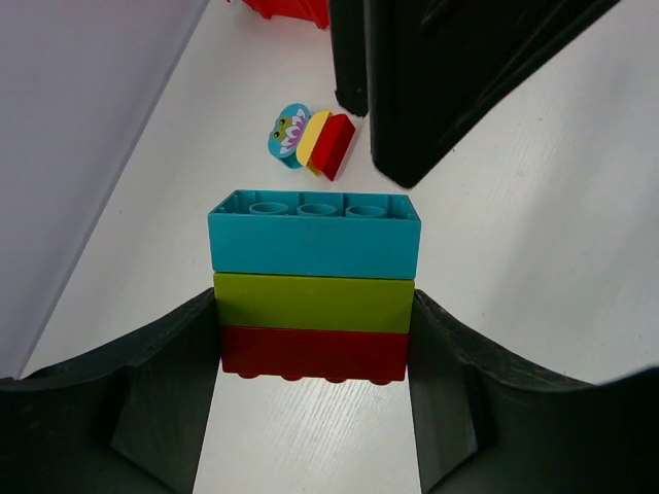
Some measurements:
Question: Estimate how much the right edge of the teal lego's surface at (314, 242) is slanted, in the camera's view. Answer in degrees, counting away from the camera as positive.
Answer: -6

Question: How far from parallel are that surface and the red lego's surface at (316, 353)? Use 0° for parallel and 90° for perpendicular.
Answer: 0 degrees

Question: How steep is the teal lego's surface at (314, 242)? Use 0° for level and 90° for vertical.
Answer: 37 degrees

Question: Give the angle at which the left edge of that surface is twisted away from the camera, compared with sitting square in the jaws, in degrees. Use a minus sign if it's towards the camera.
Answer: 4

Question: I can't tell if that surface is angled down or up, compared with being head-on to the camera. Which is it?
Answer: Down

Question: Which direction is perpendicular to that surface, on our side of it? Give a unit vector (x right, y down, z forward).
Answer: x=-0.07, y=0.33, z=-0.94

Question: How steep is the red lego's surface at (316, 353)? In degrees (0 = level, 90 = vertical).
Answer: 37 degrees

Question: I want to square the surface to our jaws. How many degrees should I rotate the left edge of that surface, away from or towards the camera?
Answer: Turn it towards the camera by 4 degrees

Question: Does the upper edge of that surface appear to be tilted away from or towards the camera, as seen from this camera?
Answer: Towards

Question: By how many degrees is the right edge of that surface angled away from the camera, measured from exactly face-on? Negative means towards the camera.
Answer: -6

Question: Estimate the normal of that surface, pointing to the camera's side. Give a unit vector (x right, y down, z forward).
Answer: x=-0.06, y=0.34, z=-0.94

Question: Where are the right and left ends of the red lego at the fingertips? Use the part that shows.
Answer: (407, 358) and (217, 351)

